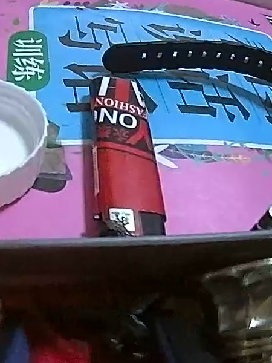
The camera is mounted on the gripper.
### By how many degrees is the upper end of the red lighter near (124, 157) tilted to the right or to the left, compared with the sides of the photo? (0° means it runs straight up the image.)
6° to the left

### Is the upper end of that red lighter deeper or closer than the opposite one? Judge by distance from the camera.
Deeper

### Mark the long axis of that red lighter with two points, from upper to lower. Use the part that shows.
(115, 75) and (132, 239)

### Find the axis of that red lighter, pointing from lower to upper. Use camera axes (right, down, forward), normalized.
(-0.09, -0.81, 0.57)

